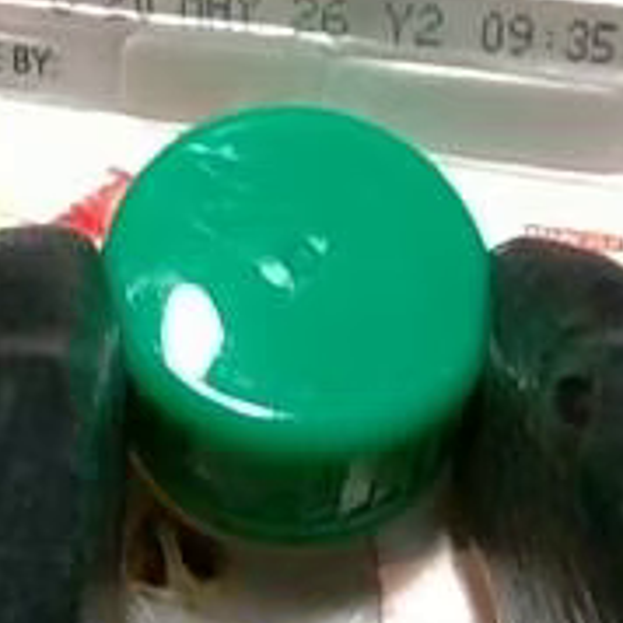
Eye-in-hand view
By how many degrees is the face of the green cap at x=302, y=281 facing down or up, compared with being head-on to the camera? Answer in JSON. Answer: {"direction": "up", "degrees": 35}
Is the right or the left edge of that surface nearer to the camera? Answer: Left
